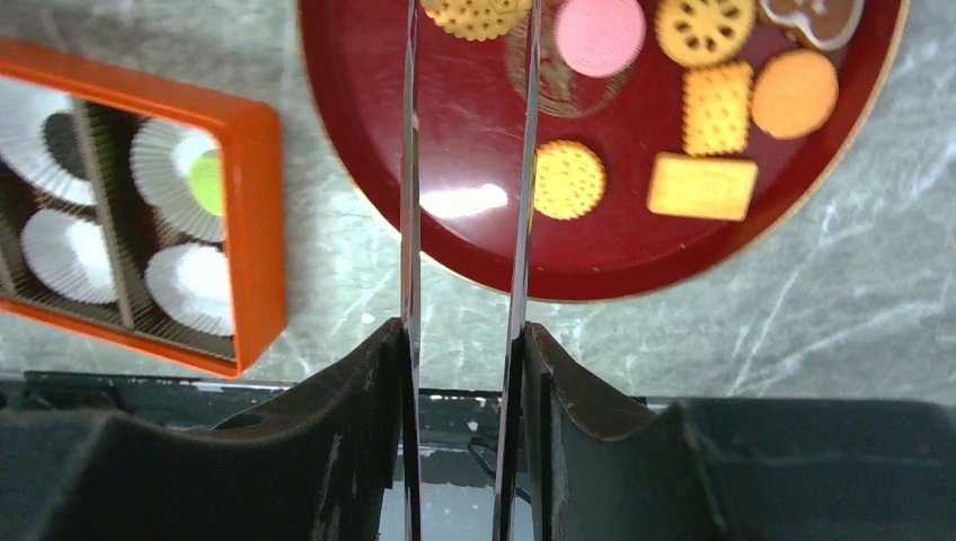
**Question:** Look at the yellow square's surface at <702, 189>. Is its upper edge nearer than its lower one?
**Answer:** yes

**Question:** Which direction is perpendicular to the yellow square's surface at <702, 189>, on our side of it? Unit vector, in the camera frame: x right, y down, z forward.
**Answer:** (-0.20, 0.47, -0.86)

